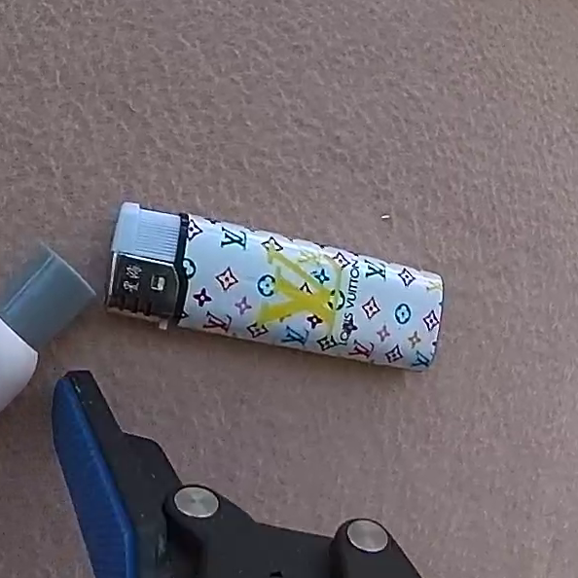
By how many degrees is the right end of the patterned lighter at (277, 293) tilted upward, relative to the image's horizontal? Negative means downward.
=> -14
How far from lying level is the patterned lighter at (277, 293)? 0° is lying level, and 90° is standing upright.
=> 0 degrees
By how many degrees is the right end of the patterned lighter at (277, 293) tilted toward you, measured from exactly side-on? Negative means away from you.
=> -20
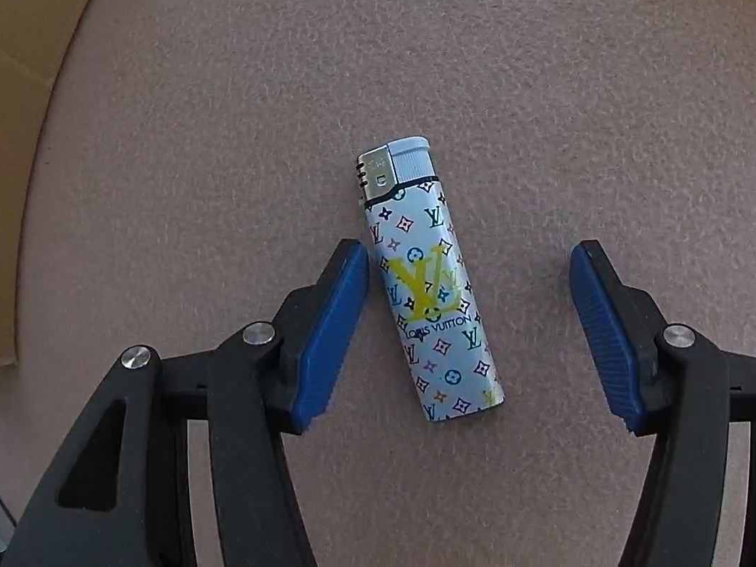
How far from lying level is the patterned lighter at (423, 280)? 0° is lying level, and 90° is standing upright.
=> 3 degrees
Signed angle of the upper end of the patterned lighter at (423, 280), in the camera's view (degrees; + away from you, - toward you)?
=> 0
